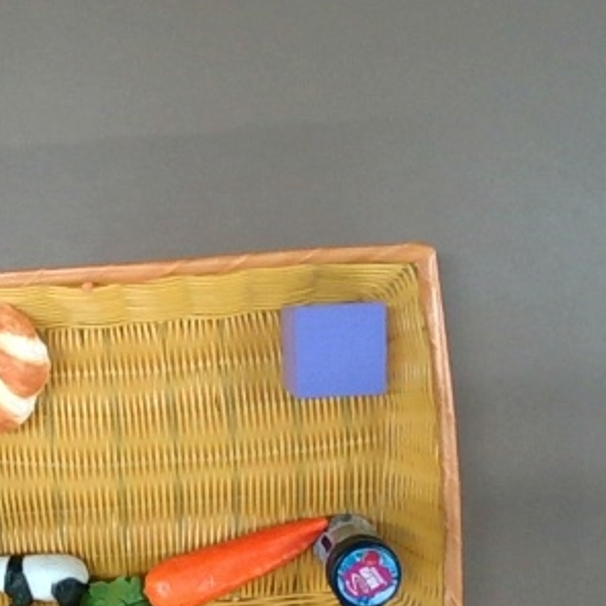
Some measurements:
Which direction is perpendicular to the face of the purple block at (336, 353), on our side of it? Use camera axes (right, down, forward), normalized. [0.13, -0.04, -0.99]
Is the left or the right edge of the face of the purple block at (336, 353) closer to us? Left
